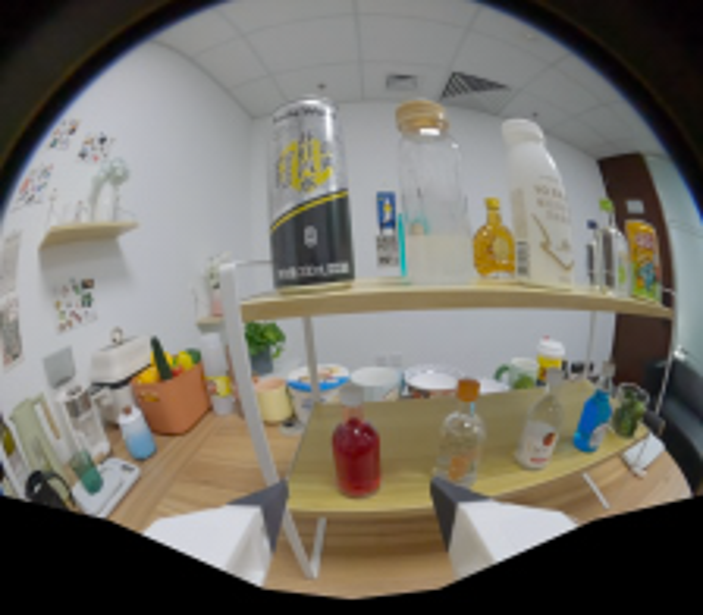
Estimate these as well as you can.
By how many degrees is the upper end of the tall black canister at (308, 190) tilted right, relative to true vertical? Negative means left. -1
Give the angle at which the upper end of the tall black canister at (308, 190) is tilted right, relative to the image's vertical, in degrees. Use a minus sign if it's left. -5
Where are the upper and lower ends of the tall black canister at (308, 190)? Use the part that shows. (302, 98) and (318, 289)
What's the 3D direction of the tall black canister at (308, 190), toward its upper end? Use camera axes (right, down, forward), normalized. x=-0.09, y=-0.98, z=-0.15
